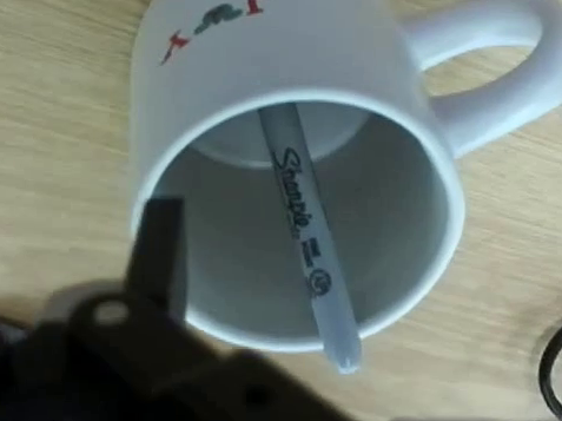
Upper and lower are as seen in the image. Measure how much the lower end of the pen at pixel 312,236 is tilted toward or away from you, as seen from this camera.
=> 14 degrees toward.
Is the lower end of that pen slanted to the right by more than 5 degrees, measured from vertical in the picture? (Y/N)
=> Y
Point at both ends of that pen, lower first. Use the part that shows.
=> 350,373 and 275,105
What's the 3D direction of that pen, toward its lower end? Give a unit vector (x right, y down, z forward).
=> x=0.25, y=0.93, z=-0.27
